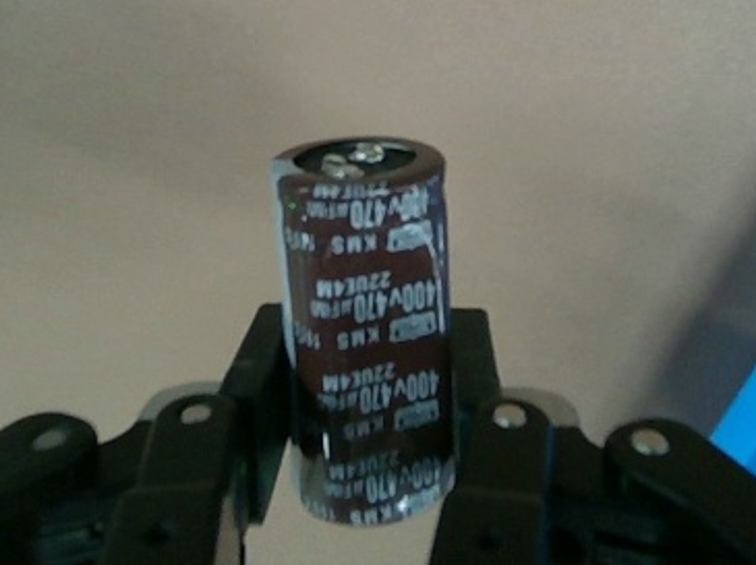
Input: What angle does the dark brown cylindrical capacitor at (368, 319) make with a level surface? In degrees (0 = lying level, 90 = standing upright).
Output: 4 degrees
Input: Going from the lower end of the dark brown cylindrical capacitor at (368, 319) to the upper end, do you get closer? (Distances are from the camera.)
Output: yes
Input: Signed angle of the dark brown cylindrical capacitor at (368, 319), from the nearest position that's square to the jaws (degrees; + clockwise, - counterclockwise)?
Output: -3
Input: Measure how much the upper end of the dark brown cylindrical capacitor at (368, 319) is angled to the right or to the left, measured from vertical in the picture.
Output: left by 5 degrees
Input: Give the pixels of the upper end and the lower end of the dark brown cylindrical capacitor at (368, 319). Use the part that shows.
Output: (353, 138) and (385, 522)
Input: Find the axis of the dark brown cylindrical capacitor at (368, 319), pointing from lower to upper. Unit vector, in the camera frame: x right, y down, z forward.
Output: x=-0.08, y=-0.94, z=-0.34
